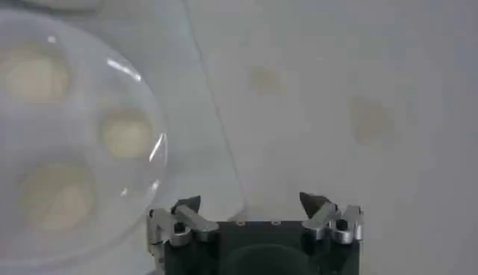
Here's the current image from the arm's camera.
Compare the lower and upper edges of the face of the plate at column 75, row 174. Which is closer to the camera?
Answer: the lower edge
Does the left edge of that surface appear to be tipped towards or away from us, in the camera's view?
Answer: towards us
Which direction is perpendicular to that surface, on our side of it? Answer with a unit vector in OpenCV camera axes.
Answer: (0.74, -0.29, -0.60)
